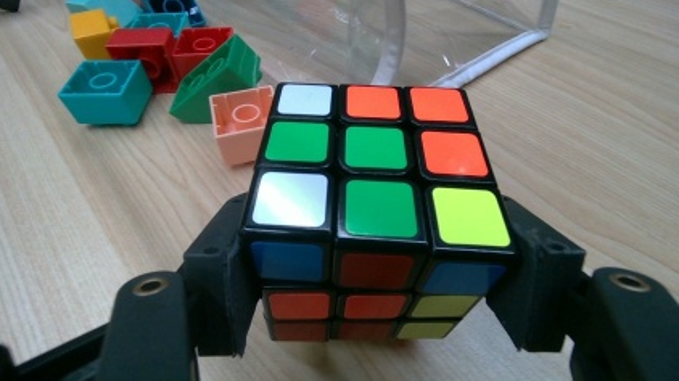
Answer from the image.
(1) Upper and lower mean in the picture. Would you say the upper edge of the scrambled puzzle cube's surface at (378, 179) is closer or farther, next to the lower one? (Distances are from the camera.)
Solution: farther
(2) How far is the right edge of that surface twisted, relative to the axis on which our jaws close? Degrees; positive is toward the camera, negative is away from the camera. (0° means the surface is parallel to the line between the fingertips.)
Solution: -3
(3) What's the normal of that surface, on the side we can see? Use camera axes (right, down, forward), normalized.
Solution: x=0.06, y=-0.60, z=-0.80
